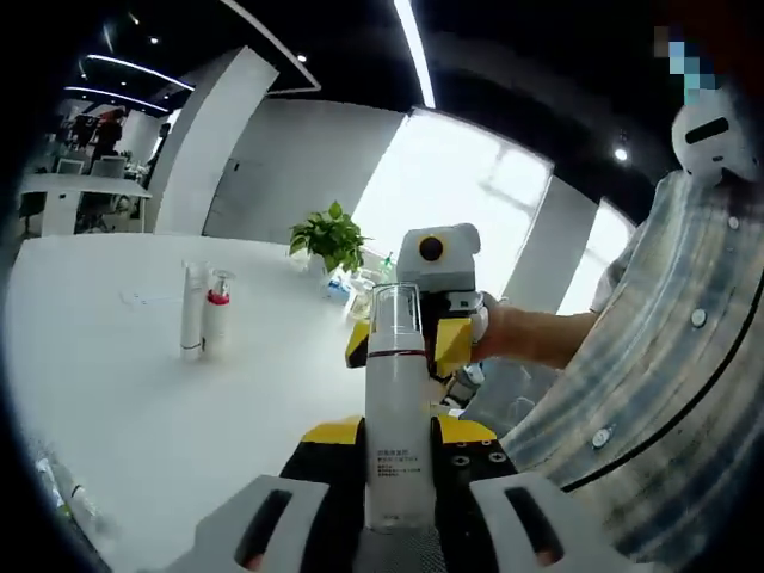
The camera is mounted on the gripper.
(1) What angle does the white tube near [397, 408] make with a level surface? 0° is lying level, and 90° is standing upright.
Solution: 42°
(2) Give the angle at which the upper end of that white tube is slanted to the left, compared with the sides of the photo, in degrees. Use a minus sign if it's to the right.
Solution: 2
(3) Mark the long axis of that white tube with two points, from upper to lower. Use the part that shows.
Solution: [393, 285] and [401, 529]
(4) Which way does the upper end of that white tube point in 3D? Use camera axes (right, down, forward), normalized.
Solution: [-0.01, -0.85, 0.53]
